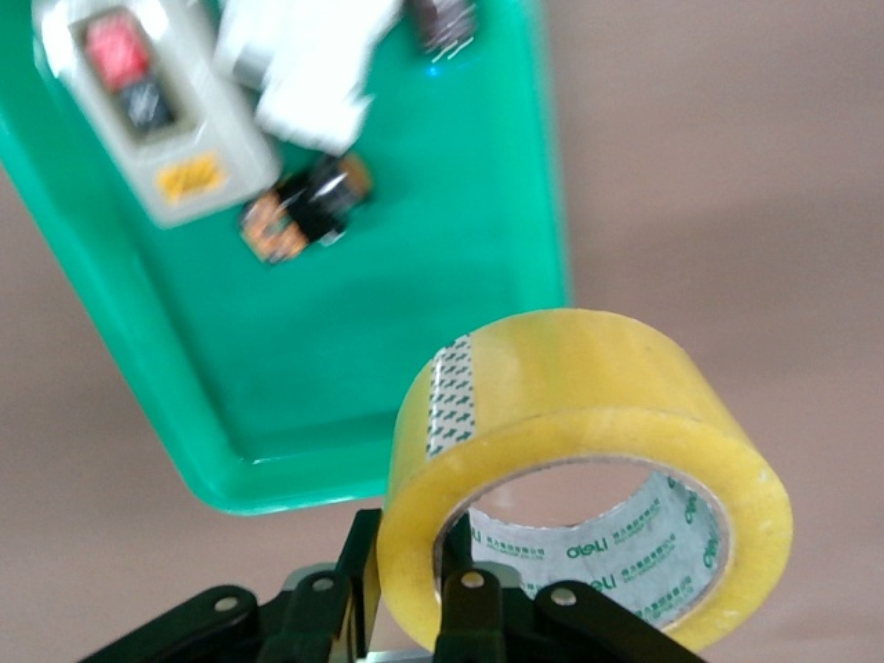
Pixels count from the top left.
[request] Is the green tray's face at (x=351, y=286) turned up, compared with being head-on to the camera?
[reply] nope
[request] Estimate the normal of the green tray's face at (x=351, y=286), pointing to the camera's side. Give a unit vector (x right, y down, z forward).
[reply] [-0.01, 0.47, -0.88]
